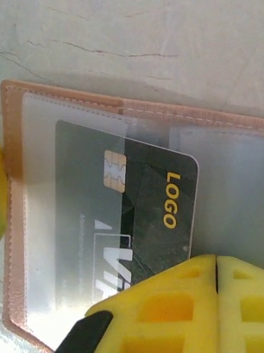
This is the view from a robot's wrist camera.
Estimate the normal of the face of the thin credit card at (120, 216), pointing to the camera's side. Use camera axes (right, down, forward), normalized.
x=-0.62, y=0.21, z=-0.76
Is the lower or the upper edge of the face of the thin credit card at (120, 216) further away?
the lower edge
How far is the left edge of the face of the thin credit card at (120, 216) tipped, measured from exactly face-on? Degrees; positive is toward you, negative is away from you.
-42
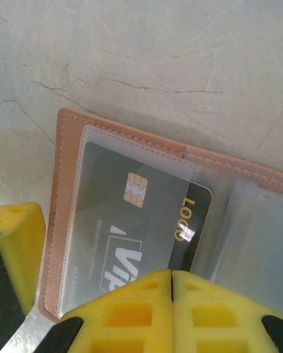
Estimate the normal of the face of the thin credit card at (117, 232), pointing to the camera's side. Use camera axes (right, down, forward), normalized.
x=-0.60, y=0.12, z=-0.79
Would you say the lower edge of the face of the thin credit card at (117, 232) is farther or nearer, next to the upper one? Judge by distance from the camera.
farther
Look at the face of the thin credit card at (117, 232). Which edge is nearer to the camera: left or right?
the right edge
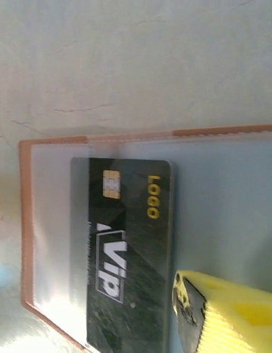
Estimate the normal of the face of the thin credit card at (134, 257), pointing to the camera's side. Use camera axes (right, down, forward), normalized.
x=-0.60, y=0.04, z=-0.80
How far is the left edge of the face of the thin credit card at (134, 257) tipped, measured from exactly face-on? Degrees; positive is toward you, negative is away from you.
-39
